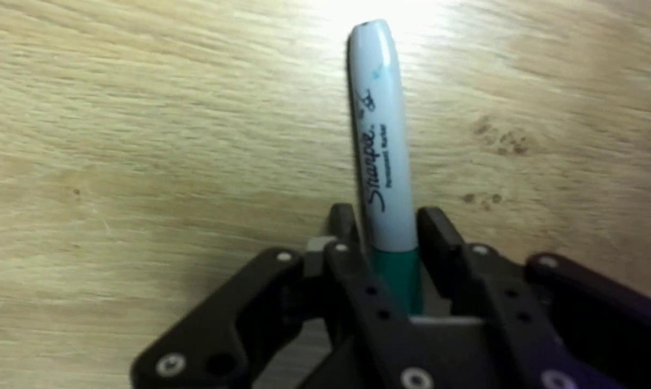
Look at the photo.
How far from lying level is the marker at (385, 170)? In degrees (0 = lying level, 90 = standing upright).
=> 6°
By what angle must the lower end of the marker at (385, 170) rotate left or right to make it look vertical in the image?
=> turn it 6° left
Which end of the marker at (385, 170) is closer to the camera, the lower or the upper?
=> upper
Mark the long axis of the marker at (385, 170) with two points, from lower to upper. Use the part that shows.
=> (400, 315) and (370, 21)
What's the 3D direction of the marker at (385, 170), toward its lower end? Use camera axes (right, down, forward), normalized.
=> (0.12, 0.98, 0.17)
